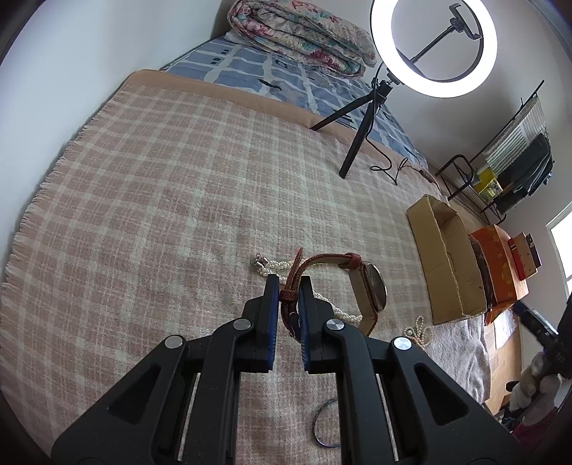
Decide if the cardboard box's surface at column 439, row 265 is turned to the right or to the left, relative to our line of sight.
Left
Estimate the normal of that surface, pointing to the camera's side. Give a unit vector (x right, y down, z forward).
(-0.95, -0.15, -0.26)
